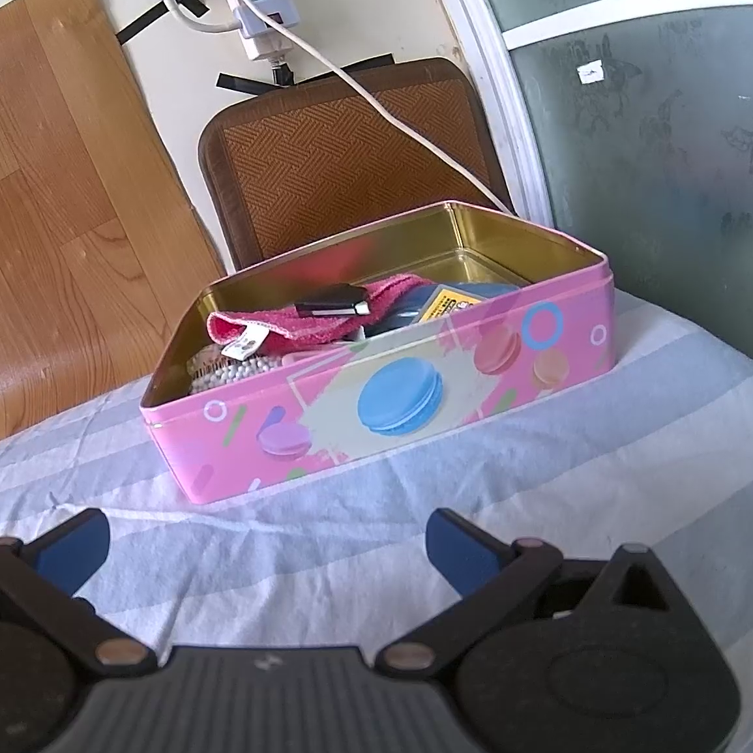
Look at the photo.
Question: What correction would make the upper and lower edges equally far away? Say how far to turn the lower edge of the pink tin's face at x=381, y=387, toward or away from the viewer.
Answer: Turn it toward the viewer by 26 degrees.

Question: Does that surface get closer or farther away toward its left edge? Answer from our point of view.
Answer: Closer.

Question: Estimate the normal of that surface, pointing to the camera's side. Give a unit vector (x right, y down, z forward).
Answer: x=0.18, y=0.41, z=-0.89

